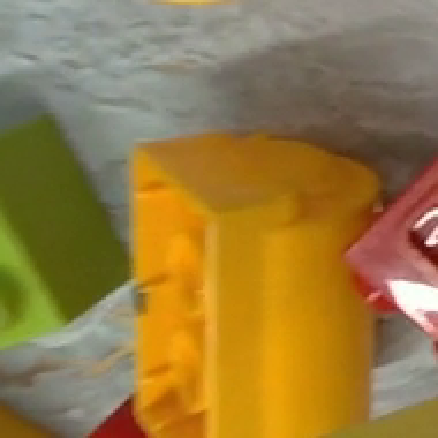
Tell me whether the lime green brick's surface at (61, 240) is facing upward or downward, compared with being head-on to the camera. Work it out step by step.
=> Normal (right, down, forward): [0.80, -0.22, -0.56]
Result: up
